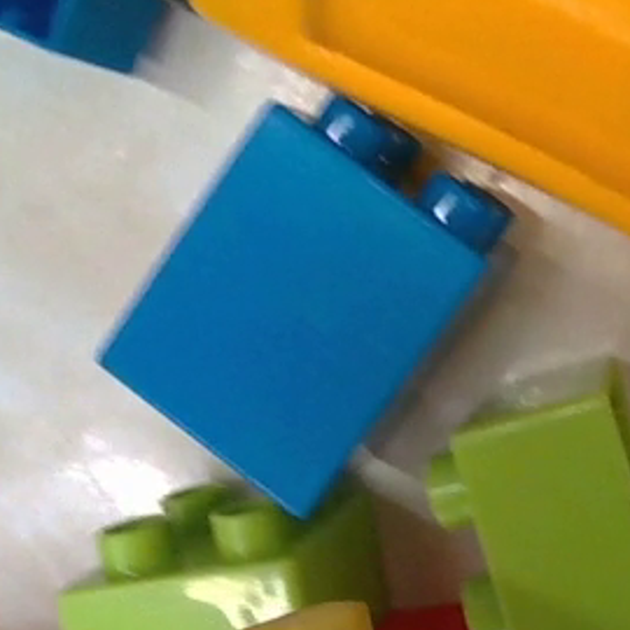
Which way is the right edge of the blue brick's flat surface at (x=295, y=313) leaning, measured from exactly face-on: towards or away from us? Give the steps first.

Normal (right, down, forward): [-0.35, 0.07, -0.93]
Result: Towards.

